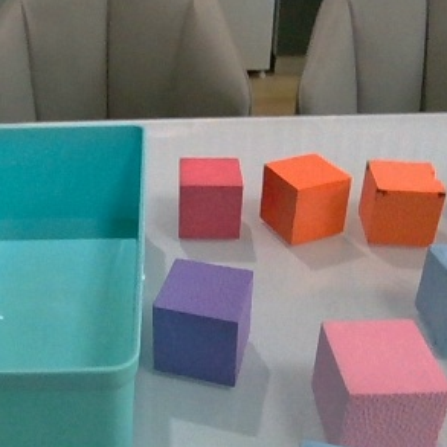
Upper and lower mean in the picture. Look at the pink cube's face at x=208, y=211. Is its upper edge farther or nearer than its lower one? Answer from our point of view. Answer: Nearer.
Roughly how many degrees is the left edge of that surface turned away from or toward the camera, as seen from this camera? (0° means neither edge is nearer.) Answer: Toward the camera by 3°.
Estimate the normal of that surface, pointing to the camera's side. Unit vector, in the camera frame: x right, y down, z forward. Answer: [0.06, 0.54, -0.84]
